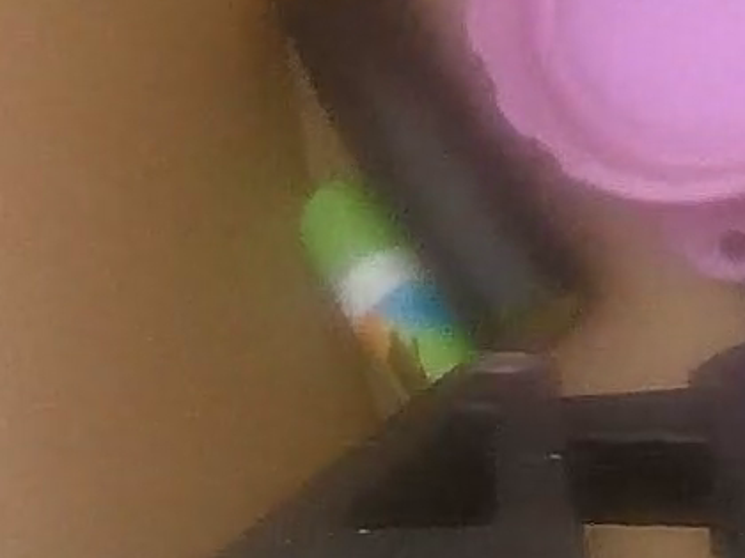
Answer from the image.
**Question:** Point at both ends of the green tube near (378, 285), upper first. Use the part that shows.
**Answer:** (318, 184) and (441, 384)

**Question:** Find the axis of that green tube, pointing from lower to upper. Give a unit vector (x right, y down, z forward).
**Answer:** (-0.52, -0.79, 0.33)

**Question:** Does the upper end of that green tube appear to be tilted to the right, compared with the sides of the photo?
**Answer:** No.

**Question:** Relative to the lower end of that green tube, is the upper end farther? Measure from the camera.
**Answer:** Yes.

